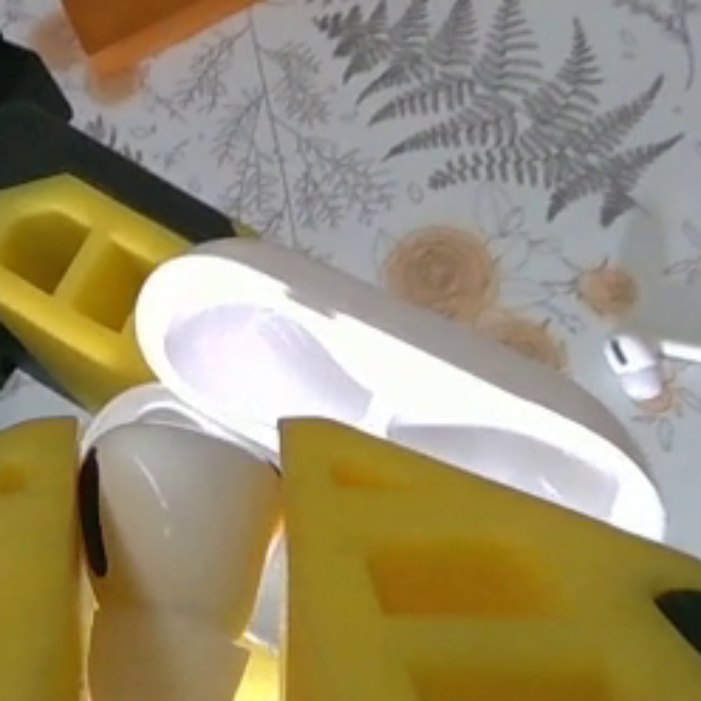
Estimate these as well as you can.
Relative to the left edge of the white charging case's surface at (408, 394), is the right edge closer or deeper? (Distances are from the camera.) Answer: closer
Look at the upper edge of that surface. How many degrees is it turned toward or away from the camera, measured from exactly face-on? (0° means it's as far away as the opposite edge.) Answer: 36° toward
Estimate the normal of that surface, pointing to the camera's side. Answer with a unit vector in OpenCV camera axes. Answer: (-0.30, 0.54, -0.78)
